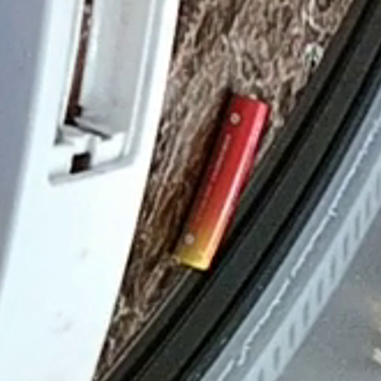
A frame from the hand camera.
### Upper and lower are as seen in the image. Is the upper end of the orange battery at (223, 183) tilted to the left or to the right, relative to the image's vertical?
to the right

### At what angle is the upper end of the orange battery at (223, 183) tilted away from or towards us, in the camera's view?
2° towards us

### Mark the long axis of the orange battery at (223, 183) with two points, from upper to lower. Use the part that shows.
(253, 98) and (190, 267)

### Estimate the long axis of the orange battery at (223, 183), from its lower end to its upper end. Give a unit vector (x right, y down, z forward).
(0.37, -0.93, -0.06)

